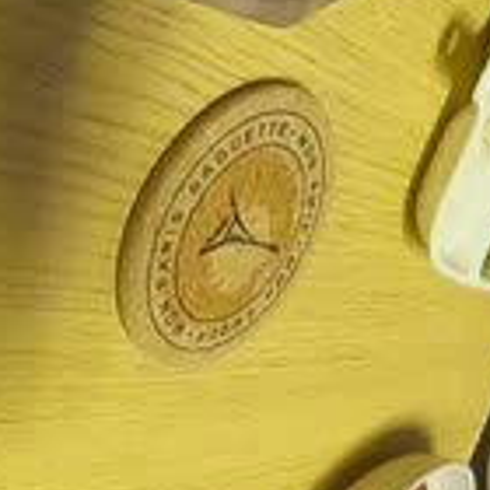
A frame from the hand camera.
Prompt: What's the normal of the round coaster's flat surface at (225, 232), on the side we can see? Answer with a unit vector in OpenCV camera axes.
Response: x=0.79, y=0.32, z=-0.53

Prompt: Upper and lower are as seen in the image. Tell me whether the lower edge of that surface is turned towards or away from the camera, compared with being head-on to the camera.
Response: Away from the camera.

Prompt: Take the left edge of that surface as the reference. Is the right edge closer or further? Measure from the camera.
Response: Further.

